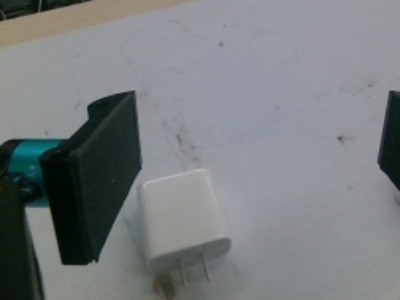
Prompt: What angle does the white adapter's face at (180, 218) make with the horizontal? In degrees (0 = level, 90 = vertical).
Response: 2 deg

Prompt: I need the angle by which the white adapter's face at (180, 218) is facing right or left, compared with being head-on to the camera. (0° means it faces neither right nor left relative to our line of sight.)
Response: Left by 8 deg

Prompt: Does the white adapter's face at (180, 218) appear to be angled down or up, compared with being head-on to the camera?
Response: Up

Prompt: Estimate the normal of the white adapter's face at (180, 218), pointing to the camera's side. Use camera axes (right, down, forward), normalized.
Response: x=-0.07, y=-0.59, z=-0.81

